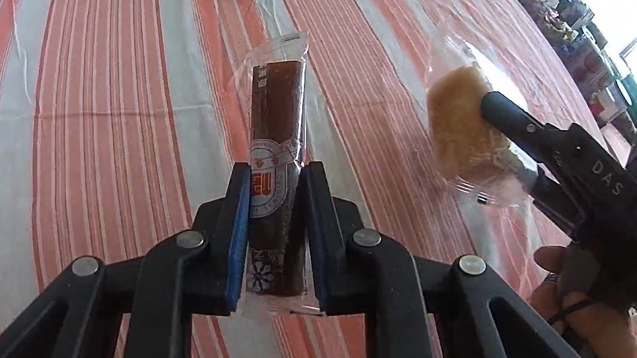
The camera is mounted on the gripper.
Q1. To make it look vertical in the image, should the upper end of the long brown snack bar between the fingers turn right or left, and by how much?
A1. turn it 2° left

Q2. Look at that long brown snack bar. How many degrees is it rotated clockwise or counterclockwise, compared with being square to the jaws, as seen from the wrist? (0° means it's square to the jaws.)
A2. 3° clockwise

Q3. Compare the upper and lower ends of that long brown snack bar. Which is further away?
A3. upper

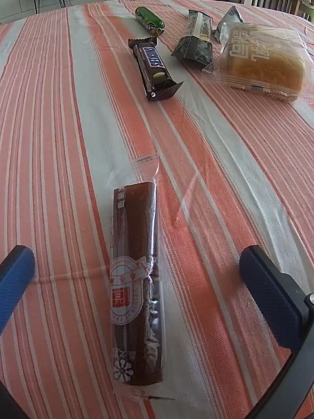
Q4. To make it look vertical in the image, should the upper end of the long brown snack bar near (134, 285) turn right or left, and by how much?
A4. turn it 1° right

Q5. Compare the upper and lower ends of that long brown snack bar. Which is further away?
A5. upper

